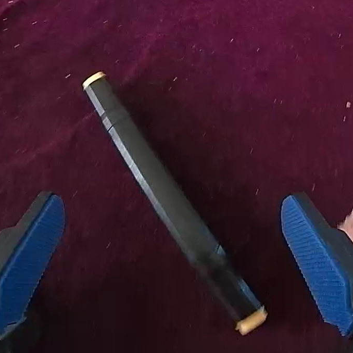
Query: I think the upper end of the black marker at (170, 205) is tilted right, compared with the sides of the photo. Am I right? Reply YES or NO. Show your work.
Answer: Ends: upper (88, 77); lower (258, 326)
Result: NO
